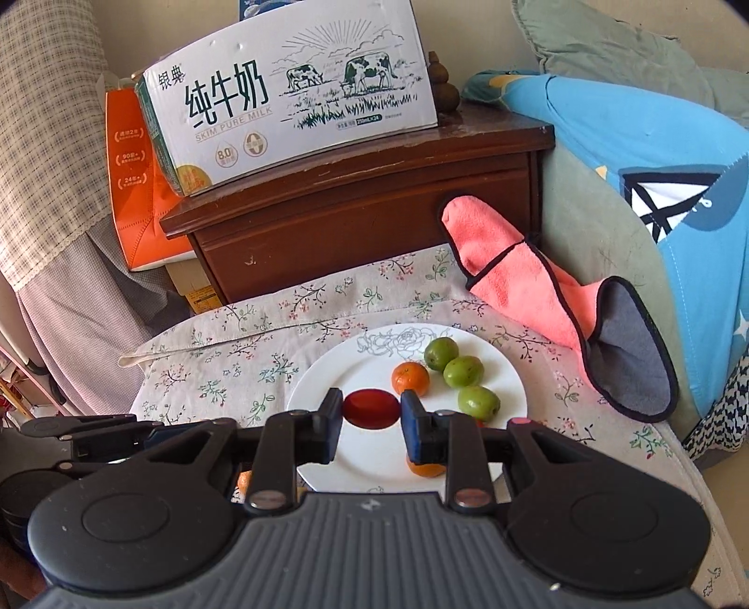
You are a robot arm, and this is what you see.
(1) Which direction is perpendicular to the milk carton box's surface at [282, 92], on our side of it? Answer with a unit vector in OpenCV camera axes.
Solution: (0.07, 0.55, -0.83)
